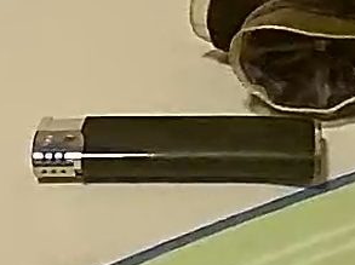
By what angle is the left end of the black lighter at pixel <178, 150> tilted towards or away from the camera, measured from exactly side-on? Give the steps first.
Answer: Ends: left <30, 153>; right <327, 152>
Axis, right to left (right, down, forward): (-1.00, 0.00, 0.09)
Result: 5 degrees away from the camera
